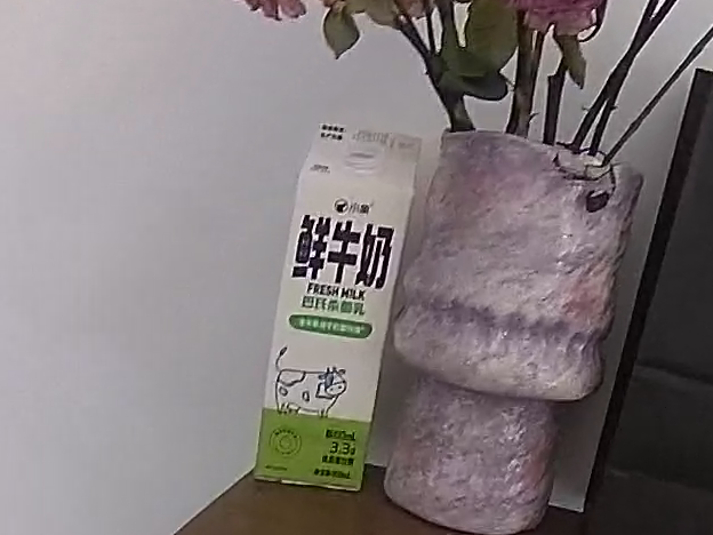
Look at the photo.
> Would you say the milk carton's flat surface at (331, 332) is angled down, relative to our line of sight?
Yep
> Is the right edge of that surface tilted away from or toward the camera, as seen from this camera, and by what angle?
3° toward
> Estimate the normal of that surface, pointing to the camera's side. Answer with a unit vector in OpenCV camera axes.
[-0.03, 0.08, -1.00]
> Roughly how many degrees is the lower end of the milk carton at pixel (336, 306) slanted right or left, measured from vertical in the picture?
9° left
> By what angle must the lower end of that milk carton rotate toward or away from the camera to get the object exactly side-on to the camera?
Turn it 8° toward the camera
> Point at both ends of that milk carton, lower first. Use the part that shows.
(311, 484) and (369, 130)
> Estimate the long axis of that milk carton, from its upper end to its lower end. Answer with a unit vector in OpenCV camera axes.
[-0.15, 0.98, 0.08]
